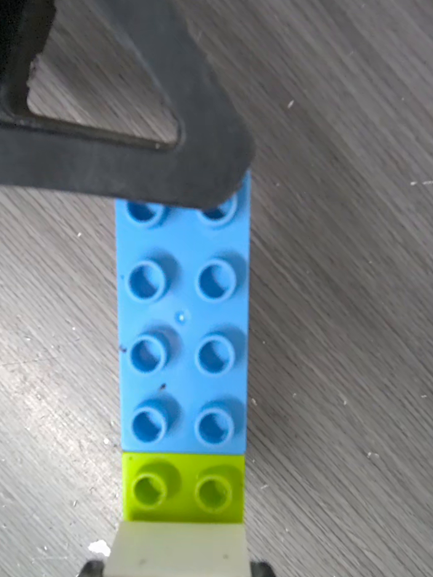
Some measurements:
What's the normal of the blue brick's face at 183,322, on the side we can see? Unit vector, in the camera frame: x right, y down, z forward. (0.00, -0.02, -1.00)
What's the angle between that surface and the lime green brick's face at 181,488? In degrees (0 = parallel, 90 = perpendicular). 6°
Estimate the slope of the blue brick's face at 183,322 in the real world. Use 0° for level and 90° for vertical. 3°
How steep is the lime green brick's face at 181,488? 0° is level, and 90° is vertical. 8°
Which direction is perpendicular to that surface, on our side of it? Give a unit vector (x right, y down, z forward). (0.01, -0.11, -0.99)
